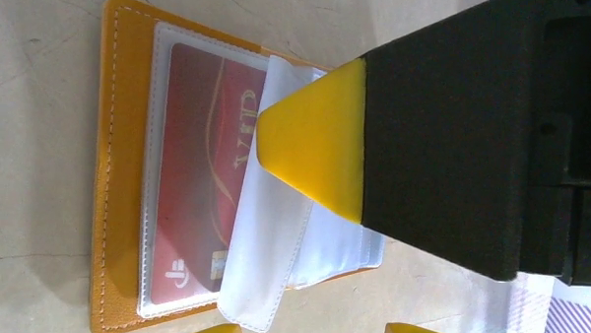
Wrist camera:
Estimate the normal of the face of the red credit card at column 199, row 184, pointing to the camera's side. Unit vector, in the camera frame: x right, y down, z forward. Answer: x=0.70, y=0.08, z=-0.71
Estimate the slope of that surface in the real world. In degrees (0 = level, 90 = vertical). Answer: 1°
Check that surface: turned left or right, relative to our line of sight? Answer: Right
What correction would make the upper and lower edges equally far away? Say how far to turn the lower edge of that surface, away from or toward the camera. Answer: Turn it toward the camera by 8°
